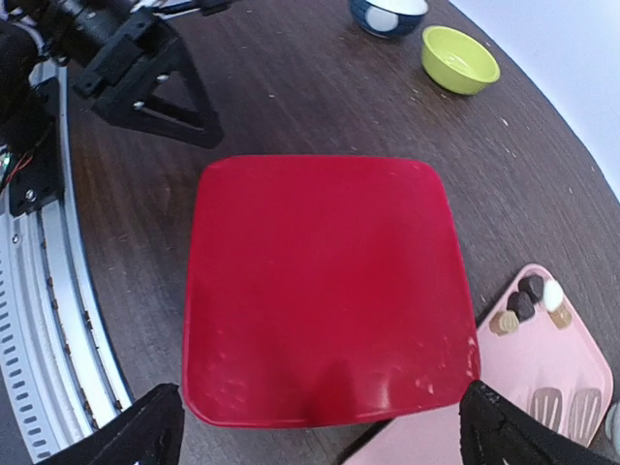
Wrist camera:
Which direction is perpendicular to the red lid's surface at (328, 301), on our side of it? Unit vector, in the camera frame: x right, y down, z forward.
[0.10, -0.42, -0.90]
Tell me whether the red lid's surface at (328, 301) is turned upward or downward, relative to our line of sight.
Up.
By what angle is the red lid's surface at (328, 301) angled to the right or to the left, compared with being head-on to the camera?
9 degrees right.
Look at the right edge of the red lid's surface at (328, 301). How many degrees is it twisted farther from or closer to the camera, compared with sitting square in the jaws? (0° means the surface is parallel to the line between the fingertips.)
8 degrees farther.
